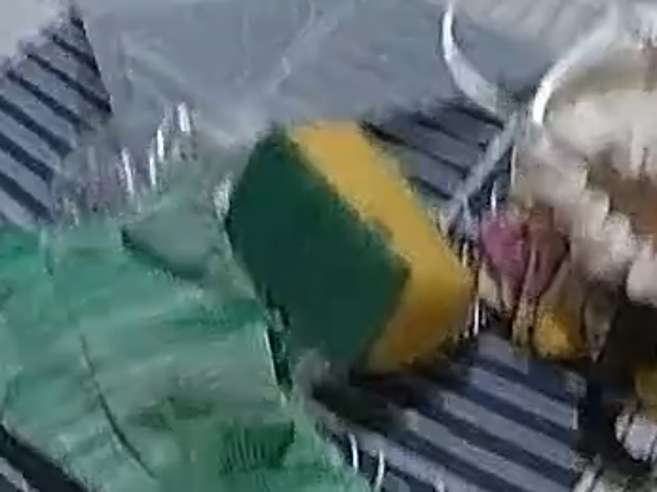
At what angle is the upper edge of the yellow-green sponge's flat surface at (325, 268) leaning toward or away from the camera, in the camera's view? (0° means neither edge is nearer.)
1 degree away from the camera.
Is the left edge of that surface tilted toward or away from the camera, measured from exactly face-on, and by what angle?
46 degrees away from the camera.
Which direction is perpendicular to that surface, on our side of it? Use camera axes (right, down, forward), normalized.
(-0.72, -0.02, -0.70)
